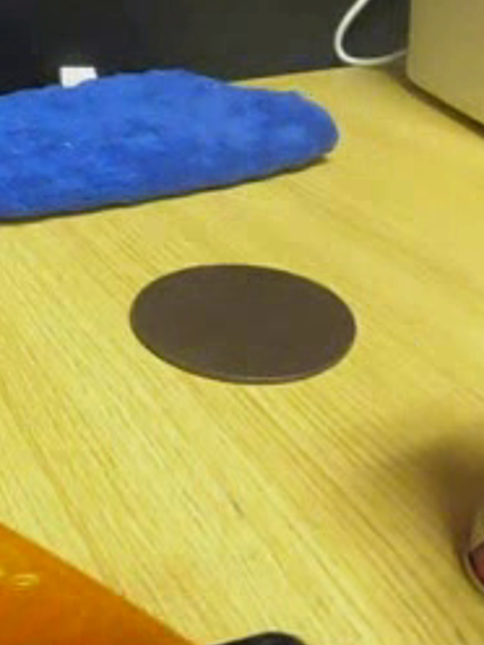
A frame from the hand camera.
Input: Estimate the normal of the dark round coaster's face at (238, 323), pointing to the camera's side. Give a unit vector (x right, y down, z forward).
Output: (0.13, -0.82, -0.55)
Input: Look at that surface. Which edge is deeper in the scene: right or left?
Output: Right.
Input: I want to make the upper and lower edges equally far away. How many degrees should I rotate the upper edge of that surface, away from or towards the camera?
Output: Turn it towards the camera by 56°.
